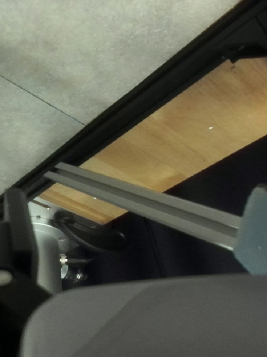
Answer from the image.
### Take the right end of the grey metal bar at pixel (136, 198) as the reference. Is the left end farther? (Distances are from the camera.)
yes

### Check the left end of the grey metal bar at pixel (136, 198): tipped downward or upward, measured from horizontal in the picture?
upward

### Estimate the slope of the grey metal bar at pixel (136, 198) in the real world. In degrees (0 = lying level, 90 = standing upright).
43°

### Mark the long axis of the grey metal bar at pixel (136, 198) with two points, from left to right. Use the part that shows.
(48, 167) and (238, 235)

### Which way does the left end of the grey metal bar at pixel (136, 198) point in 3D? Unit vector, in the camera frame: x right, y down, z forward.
(-0.72, -0.23, 0.65)

